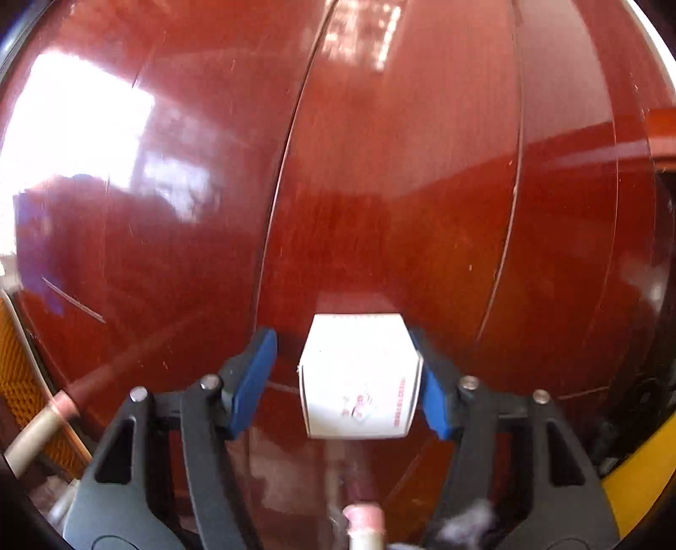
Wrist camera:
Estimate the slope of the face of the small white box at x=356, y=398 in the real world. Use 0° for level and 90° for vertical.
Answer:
1°
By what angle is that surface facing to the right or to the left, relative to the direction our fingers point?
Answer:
2° to the left
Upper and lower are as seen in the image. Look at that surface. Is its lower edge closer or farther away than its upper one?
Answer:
Farther away
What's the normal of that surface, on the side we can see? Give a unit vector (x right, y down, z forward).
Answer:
[-0.04, 0.21, -0.98]
